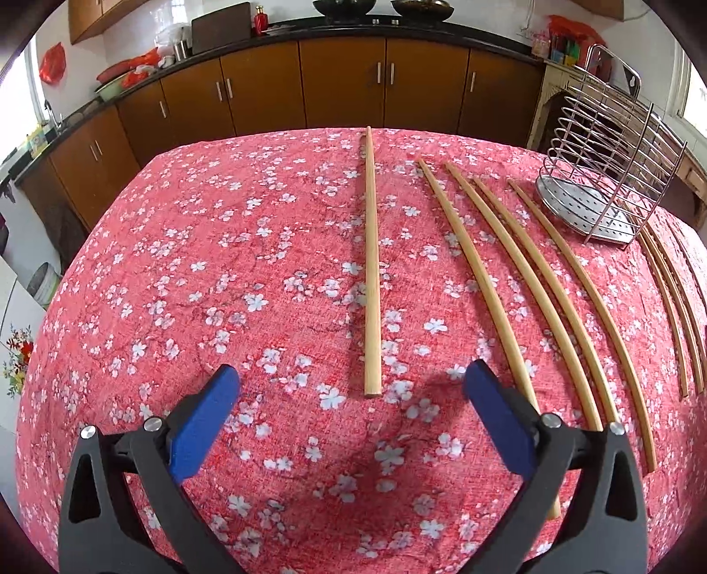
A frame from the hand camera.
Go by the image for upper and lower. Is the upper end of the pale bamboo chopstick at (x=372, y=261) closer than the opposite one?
no
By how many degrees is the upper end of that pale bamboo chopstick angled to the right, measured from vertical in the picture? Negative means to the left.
-1
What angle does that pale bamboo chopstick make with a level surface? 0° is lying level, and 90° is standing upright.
0°
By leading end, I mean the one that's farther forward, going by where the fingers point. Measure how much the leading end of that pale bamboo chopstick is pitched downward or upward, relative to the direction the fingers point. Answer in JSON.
{"direction": "up", "degrees": 39}
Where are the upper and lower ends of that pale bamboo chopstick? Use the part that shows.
(x=369, y=126) and (x=372, y=396)
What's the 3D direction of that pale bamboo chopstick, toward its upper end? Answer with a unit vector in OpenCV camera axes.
[0.03, -0.82, 0.58]
